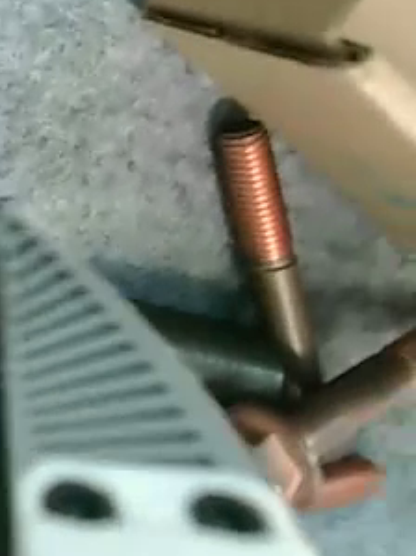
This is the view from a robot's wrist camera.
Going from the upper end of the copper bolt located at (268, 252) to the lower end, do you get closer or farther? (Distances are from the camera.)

Farther.

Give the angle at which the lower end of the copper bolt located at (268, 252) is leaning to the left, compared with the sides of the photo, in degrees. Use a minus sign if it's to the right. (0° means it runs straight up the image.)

-16

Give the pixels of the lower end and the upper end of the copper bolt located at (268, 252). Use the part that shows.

(306, 389) and (232, 125)

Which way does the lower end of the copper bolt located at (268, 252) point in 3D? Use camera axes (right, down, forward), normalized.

(0.21, 0.86, 0.46)

